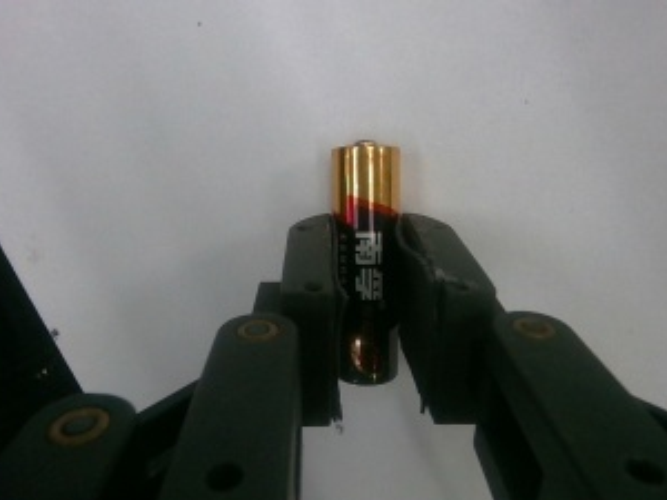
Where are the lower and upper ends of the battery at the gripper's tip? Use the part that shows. [371, 383] and [362, 140]
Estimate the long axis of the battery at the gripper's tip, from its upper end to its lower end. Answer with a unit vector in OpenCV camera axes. x=0.04, y=1.00, z=0.09
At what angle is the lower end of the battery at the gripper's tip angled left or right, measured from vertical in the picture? Right by 2 degrees.
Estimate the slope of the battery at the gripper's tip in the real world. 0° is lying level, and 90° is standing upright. 1 degree.
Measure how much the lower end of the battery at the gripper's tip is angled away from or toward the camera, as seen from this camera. Away from the camera by 7 degrees.
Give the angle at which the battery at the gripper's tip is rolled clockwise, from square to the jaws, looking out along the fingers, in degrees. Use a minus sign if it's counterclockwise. -3
